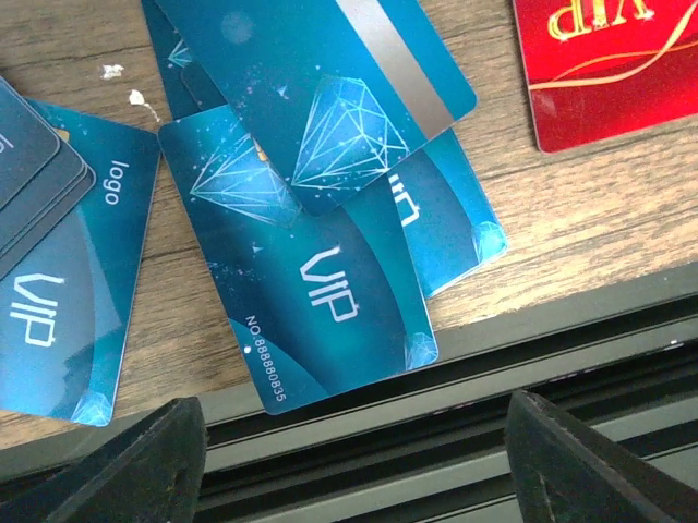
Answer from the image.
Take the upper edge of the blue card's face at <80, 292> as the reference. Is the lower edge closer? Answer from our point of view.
no

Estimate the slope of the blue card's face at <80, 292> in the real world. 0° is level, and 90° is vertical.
3°

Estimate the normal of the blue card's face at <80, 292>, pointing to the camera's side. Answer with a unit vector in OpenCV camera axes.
[0.10, 0.17, -0.98]

